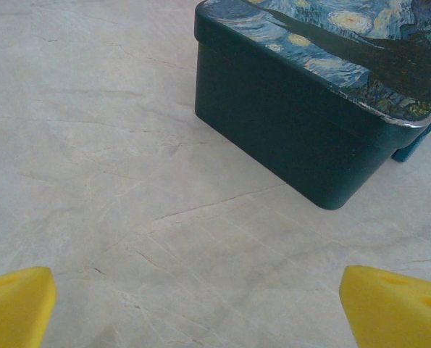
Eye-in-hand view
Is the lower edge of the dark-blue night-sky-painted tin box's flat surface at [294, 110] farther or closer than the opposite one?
Farther.
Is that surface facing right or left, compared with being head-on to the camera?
Left.
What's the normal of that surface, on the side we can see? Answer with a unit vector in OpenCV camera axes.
[-0.69, 0.58, -0.44]
